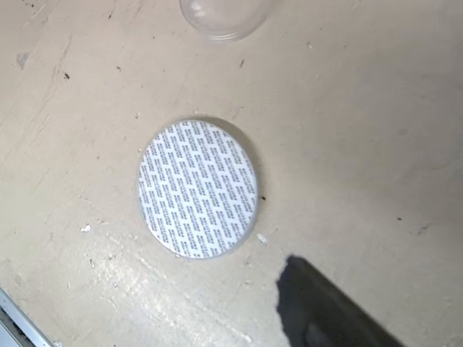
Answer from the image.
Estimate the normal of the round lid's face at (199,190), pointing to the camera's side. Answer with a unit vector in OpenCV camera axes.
(-0.22, -0.07, -0.97)
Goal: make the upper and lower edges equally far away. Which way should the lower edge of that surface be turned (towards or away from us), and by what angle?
Turn it 2 deg away from us.
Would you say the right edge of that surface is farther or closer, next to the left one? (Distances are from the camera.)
Closer.
